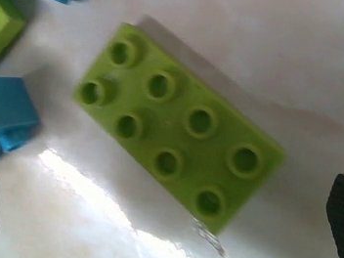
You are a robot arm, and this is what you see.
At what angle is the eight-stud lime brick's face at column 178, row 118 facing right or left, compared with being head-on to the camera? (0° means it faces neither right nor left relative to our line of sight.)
Left by 15°
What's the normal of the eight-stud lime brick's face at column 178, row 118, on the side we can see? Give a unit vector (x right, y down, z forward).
[-0.27, 0.07, -0.96]
